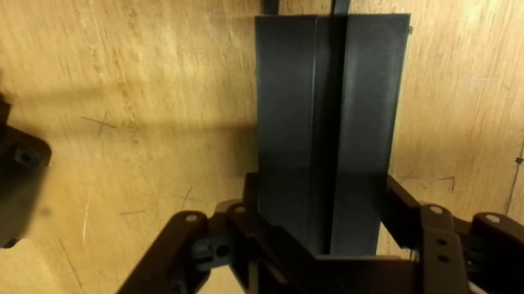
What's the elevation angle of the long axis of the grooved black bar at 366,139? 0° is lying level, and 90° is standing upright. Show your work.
Ends: upper 381,14; lower 352,258
Axis, lower to upper (right, down, forward): x=-0.02, y=-0.93, z=-0.36
Up: x=0.02, y=0.39, z=-0.92
Result: 2°
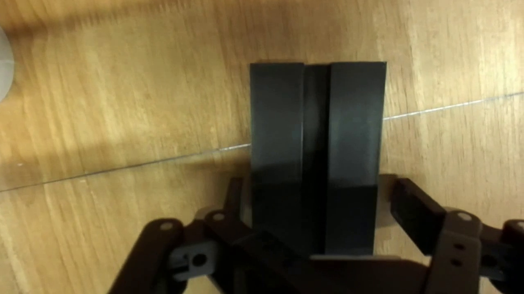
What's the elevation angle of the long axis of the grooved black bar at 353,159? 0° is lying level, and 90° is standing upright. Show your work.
Ends: upper 361,62; lower 346,257
Axis, lower to upper (right, down, forward): x=0.02, y=-0.98, z=-0.18
Up: x=-0.04, y=0.19, z=-0.98
Result: 1°
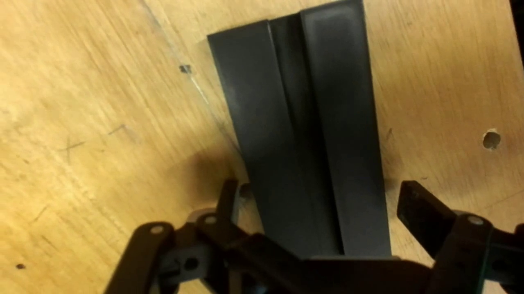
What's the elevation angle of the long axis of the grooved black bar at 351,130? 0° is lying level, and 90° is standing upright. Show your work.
Ends: upper 331,2; lower 371,256
Axis, lower to upper (right, down, forward): x=-0.25, y=-0.90, z=-0.35
Up: x=0.06, y=0.35, z=-0.93
Result: 0°
